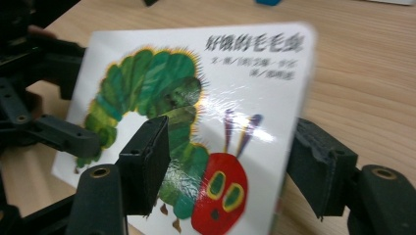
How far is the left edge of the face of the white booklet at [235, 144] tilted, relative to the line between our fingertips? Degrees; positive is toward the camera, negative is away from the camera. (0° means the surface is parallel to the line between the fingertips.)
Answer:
-28
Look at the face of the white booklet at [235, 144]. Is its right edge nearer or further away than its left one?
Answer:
nearer
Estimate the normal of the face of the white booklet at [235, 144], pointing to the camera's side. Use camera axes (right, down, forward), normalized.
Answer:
x=-0.45, y=-0.24, z=-0.86
